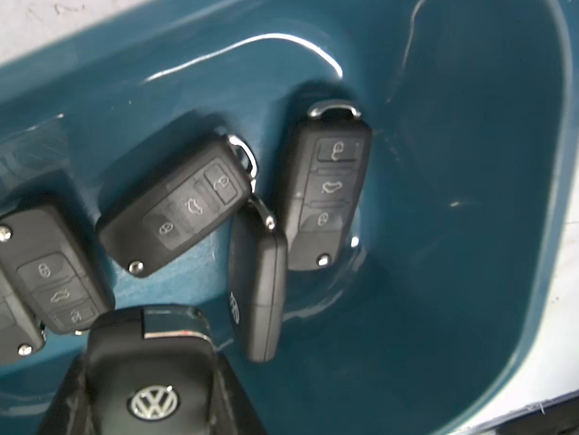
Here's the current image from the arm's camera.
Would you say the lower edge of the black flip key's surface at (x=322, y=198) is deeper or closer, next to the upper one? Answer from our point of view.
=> Deeper
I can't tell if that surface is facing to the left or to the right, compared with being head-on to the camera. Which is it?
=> Right
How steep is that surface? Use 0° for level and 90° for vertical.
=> 2°
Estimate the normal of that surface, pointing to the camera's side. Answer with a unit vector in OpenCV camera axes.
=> [0.45, 0.45, -0.77]
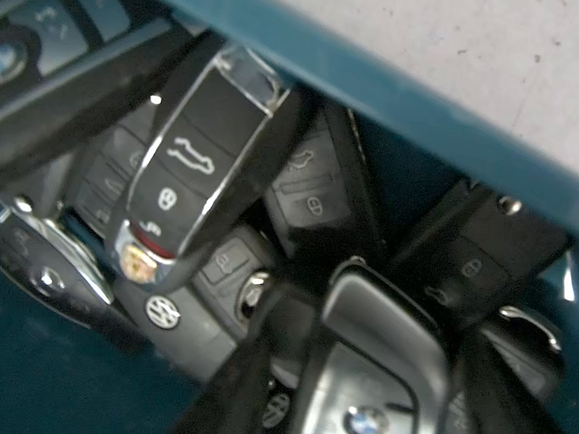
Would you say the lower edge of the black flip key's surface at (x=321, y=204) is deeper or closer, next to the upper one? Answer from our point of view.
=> Deeper
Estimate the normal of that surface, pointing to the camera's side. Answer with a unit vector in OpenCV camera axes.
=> [-0.32, 0.46, -0.83]
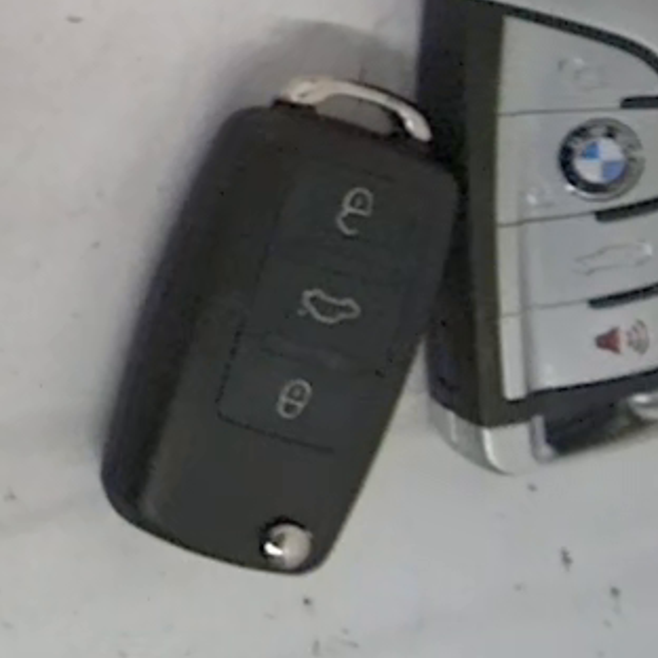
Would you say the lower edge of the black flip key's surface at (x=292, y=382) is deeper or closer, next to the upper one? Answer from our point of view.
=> Deeper
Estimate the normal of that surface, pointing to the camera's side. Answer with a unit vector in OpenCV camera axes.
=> [0.47, 0.30, -0.83]
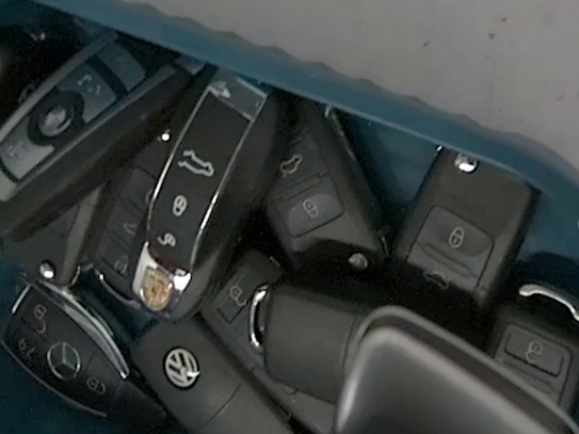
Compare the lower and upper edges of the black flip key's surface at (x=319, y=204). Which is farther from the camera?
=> Lower
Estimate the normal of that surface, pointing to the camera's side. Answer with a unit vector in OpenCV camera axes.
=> [-0.43, 0.22, -0.87]
